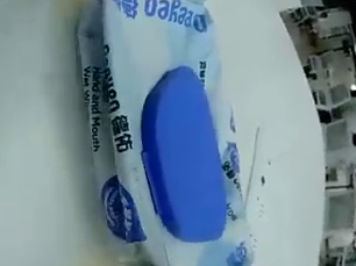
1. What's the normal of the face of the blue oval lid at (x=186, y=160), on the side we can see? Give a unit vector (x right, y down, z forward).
[0.77, -0.16, -0.62]
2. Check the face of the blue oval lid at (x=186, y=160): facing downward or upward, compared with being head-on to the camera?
Up.
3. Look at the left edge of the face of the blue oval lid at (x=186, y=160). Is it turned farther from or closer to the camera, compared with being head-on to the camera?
Closer.
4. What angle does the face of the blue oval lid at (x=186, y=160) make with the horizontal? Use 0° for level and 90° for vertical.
1 degree.
